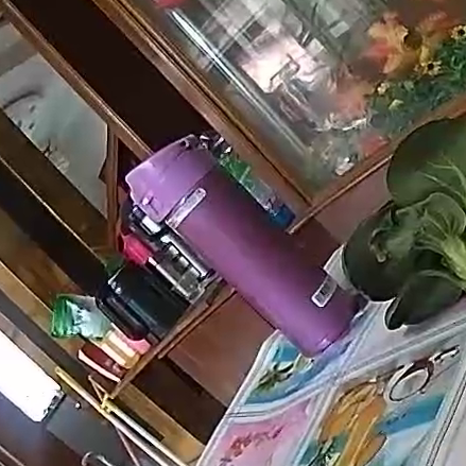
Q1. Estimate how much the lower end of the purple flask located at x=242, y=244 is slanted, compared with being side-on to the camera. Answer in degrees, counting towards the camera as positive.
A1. -4

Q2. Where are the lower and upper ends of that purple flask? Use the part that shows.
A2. x=335, y=341 and x=152, y=147

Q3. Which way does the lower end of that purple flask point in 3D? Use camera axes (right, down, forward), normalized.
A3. (0.69, 0.72, 0.04)

